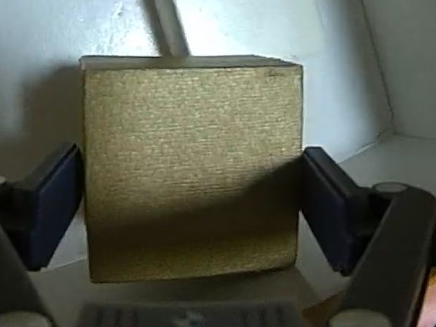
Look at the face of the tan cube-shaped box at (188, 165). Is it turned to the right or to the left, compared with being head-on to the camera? Right
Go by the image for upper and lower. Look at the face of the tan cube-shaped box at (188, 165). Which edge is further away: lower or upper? Lower
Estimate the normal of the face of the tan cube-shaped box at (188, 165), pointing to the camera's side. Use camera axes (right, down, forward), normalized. [0.21, 0.22, -0.95]
